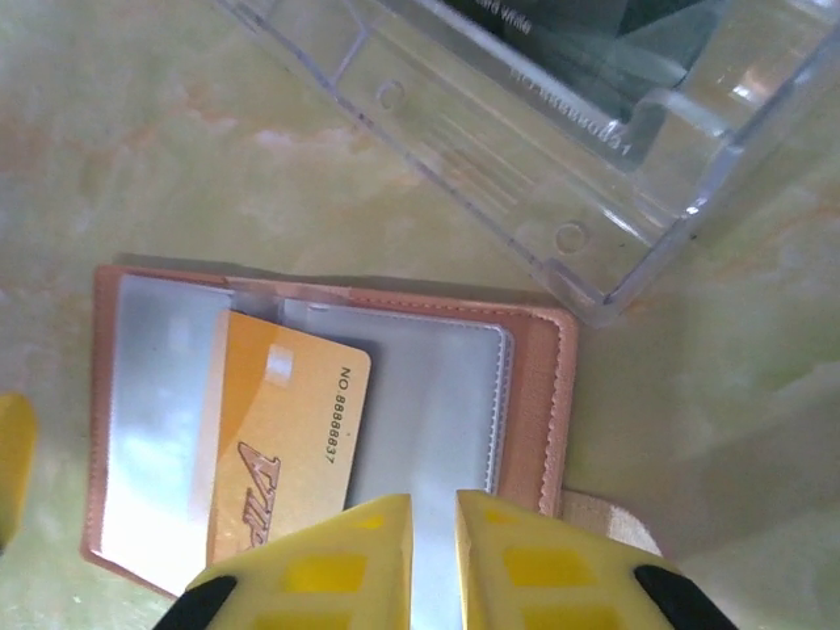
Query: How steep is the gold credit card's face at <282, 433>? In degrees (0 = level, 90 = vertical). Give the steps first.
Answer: Normal (right, down, forward): (-0.42, -0.01, -0.91)
Up: (-0.41, -0.01, -0.91)
Result: 1 degree
